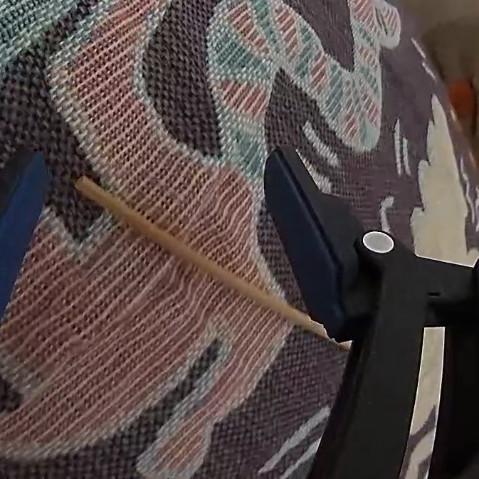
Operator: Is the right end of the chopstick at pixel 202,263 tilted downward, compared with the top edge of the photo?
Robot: Yes
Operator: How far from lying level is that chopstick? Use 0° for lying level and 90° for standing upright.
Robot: 0°
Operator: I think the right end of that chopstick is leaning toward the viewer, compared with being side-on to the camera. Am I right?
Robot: No
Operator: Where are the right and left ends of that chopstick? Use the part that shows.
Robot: 332,334 and 77,179
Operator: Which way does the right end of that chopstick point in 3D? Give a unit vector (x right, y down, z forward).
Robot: [0.66, 0.46, 0.60]
